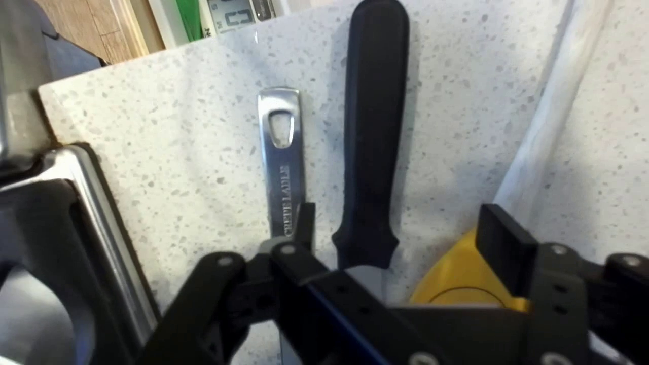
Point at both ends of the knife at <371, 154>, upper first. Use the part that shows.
<383, 0> and <359, 297>

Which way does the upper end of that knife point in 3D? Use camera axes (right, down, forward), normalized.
(0.07, -0.99, -0.12)

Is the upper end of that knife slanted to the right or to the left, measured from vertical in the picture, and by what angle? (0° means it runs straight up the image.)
Right by 5 deg

